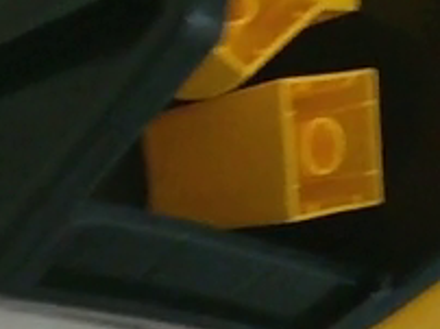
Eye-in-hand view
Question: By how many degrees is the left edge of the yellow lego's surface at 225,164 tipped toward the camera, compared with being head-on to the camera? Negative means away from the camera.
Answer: -35

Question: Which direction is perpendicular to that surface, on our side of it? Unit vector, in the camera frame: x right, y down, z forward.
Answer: [-0.58, 0.05, -0.81]

